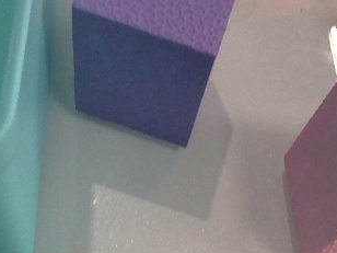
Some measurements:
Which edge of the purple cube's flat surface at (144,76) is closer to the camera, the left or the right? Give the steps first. Normal (right, down, forward): [-0.25, 0.76, -0.61]
Result: the right edge
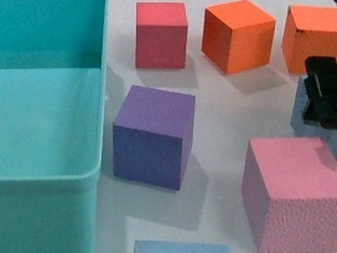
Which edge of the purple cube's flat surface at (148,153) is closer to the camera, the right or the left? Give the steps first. Normal (right, down, forward): [-0.20, 0.66, -0.73]
Result: the right edge
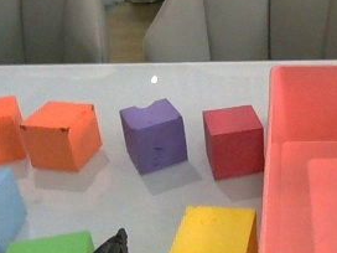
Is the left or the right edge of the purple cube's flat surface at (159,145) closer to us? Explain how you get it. Normal (right, down, forward): [0.31, 0.44, -0.84]
Result: the left edge
